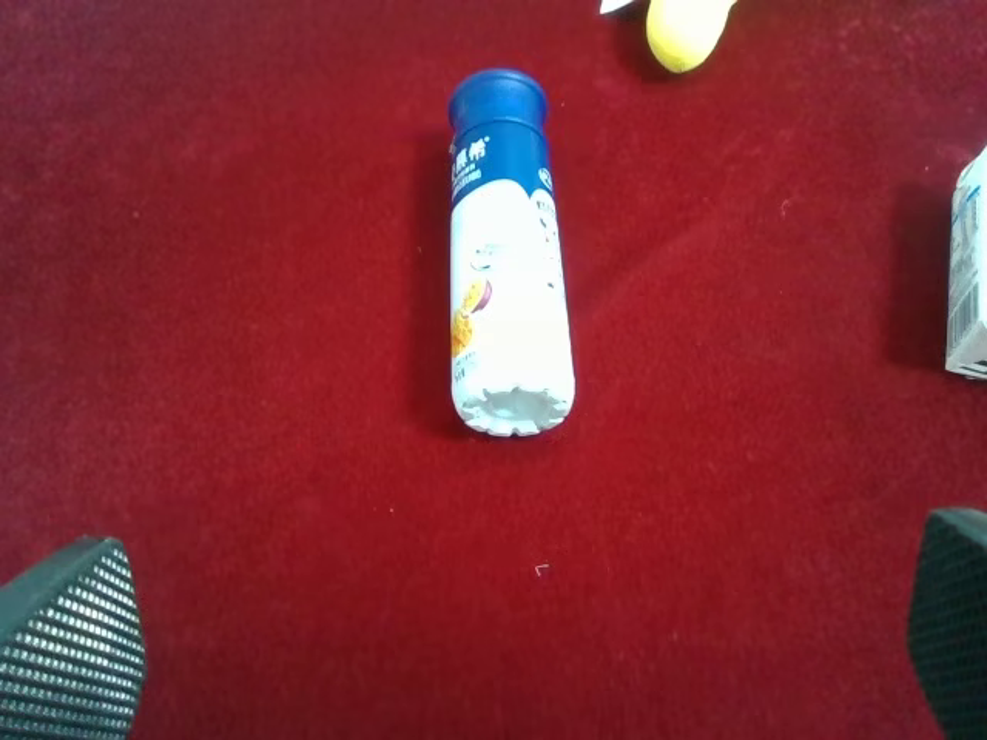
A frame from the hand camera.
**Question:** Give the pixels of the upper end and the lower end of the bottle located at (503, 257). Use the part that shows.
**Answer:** (490, 70) and (516, 435)

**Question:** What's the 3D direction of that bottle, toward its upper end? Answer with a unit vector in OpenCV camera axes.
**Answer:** (-0.05, -0.84, 0.54)

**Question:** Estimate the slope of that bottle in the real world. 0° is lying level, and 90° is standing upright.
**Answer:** 1°.

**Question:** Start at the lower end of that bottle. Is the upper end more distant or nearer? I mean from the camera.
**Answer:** More distant.

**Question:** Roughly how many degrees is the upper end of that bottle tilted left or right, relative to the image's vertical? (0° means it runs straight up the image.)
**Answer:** Left by 4°.

